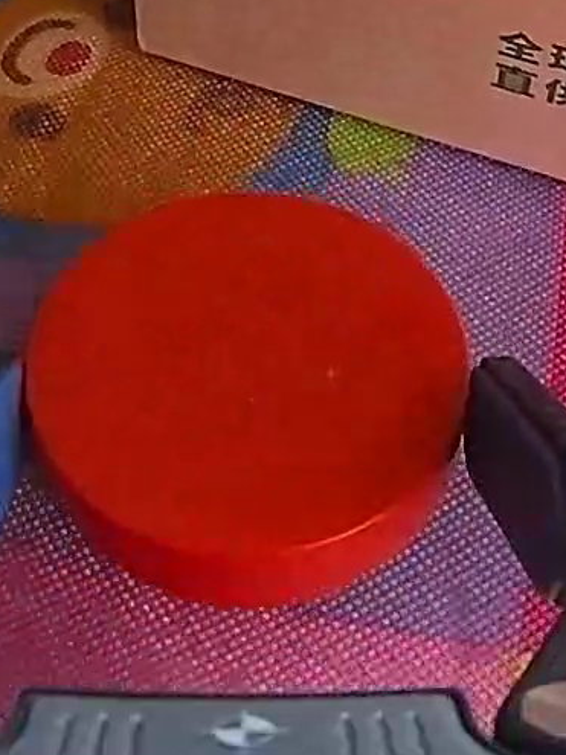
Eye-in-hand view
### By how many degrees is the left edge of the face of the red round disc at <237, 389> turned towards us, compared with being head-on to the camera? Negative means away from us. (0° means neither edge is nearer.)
-2

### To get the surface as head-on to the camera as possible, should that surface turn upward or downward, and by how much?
turn it 29 deg down

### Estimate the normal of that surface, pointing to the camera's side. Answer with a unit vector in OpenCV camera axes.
(0.01, -0.50, -0.87)

